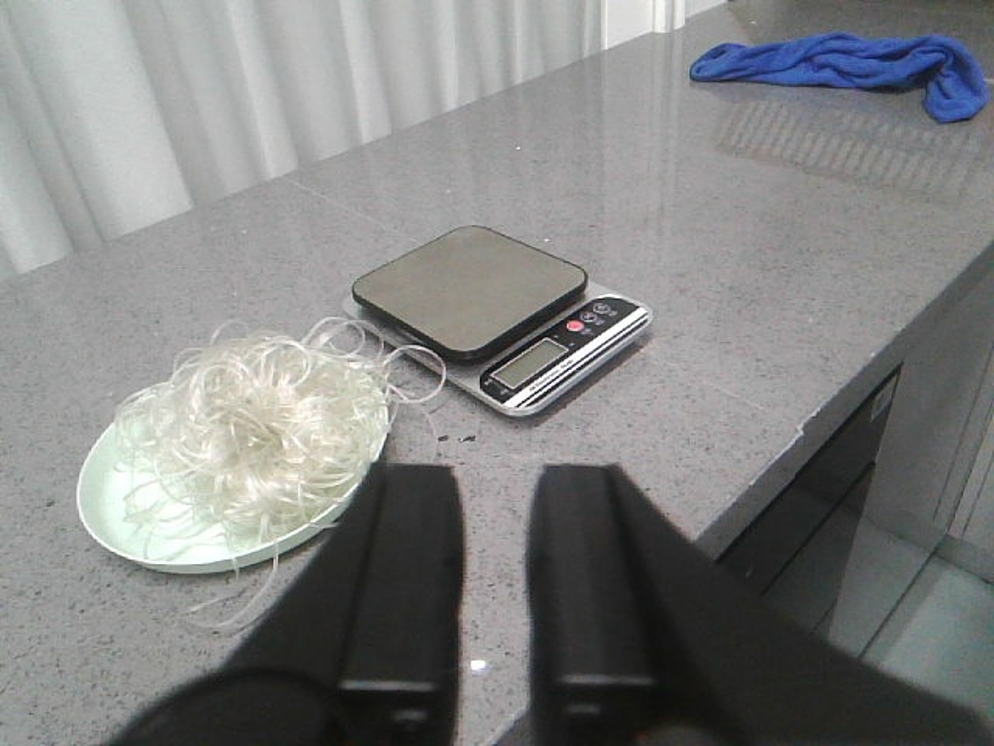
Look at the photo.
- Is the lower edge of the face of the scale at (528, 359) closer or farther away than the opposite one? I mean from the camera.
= Closer
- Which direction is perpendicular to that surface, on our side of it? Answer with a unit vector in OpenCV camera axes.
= (0.00, -0.74, -0.68)
